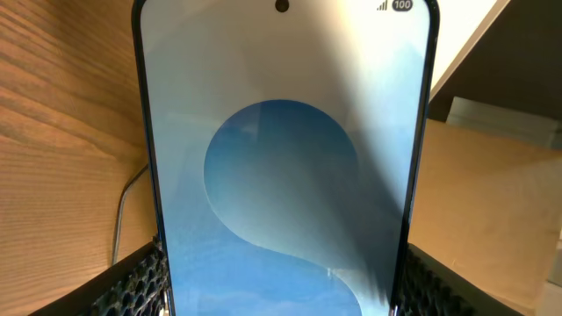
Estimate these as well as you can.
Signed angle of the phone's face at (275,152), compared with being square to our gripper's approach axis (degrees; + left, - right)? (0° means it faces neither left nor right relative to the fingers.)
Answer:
1
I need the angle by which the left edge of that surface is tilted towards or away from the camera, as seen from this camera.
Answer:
Away from the camera by 3 degrees.
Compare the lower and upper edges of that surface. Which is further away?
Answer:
The lower edge.
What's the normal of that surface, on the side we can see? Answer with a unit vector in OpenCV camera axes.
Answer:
x=-0.03, y=0.28, z=-0.96
